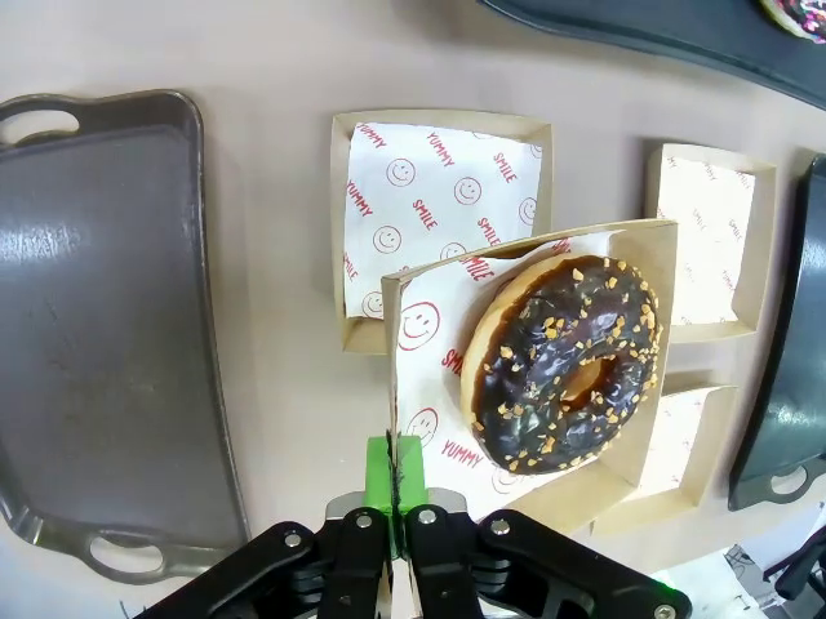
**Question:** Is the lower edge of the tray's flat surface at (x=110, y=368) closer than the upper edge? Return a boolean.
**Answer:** False

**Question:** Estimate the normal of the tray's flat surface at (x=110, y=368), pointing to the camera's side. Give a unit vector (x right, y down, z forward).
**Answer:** (0.14, 0.28, -0.95)

